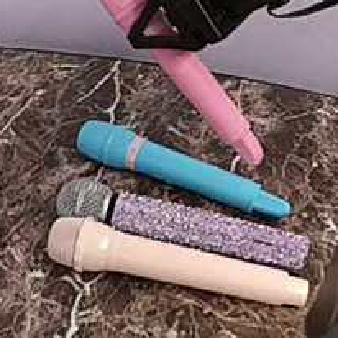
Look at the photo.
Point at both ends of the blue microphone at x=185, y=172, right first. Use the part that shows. x=291, y=213 and x=79, y=134
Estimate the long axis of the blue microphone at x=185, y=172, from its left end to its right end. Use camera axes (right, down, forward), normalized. [0.91, 0.34, -0.23]
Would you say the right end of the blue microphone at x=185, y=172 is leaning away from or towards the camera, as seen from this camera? Towards
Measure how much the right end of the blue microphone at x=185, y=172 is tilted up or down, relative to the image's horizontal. 20 deg down
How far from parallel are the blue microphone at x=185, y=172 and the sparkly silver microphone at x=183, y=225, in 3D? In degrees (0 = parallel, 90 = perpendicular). 9 deg
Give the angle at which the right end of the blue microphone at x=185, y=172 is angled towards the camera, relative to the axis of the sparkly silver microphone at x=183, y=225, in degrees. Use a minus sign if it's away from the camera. 7
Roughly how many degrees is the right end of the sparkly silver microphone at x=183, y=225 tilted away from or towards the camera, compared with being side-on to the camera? 4 deg towards
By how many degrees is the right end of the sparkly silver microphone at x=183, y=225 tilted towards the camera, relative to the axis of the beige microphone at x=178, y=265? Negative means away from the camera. 3
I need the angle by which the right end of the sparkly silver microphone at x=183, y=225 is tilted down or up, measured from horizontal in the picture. 14 deg down
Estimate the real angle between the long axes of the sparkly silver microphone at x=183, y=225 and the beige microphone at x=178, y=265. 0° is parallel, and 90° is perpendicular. 3 deg
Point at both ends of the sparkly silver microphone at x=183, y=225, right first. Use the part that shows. x=307, y=258 and x=58, y=194
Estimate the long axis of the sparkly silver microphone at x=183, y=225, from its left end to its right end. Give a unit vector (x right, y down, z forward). [0.96, 0.24, -0.11]
